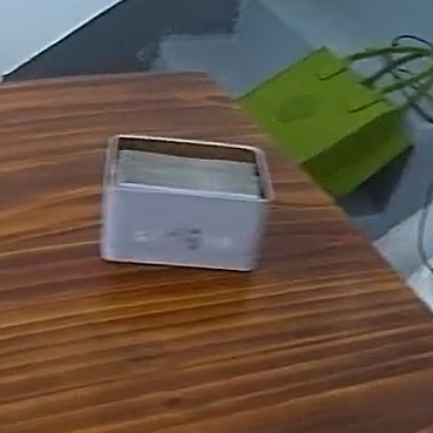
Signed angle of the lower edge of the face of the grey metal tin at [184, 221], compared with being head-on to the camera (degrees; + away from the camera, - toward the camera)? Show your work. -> Normal (right, down, forward): [0.05, 0.51, -0.86]
Result: 31
